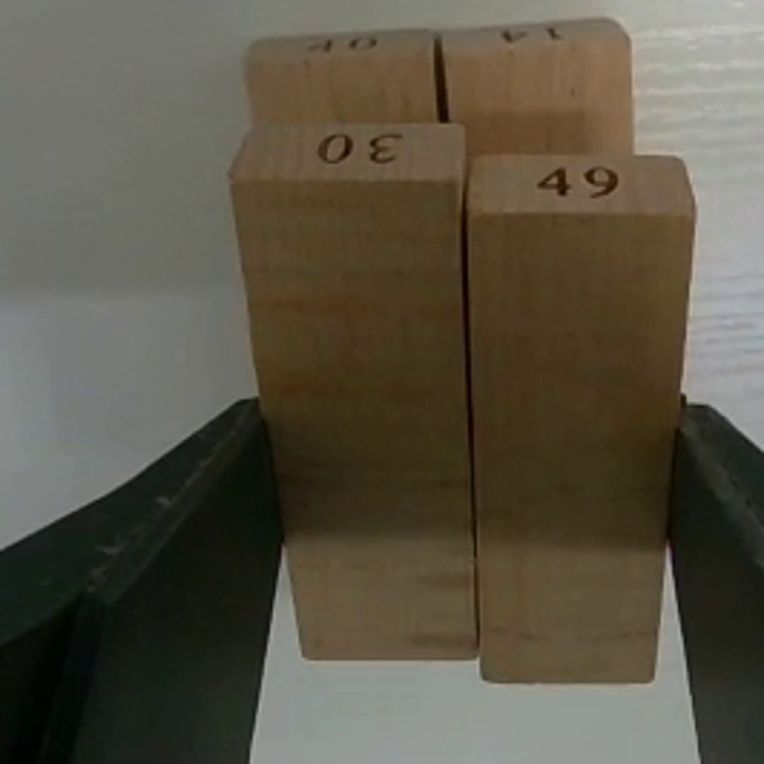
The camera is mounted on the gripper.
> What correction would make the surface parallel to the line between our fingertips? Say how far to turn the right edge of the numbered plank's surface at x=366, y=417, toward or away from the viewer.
Turn it 1° away from the viewer
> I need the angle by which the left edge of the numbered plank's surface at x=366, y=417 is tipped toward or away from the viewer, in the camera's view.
9° away
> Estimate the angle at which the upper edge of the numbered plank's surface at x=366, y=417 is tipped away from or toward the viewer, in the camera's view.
38° toward
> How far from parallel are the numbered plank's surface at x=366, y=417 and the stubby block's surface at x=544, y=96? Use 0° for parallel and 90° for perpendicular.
12°
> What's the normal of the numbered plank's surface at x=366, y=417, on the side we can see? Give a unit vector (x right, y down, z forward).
(-0.11, 0.58, -0.81)
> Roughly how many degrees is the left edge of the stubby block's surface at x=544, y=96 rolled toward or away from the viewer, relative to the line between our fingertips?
7° toward
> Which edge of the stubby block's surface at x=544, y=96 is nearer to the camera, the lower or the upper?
Upper
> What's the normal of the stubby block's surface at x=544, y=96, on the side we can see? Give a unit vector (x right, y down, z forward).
(0.02, 0.43, -0.90)
